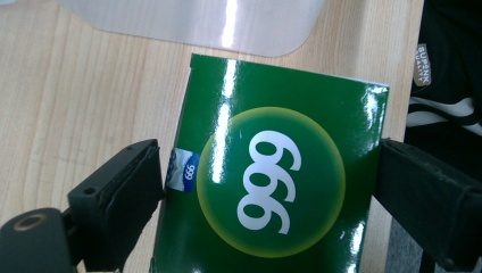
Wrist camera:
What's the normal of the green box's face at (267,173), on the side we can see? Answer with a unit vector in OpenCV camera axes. (-0.05, -0.03, -1.00)
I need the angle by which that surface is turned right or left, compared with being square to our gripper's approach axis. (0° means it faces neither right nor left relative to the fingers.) Left by 3 degrees.
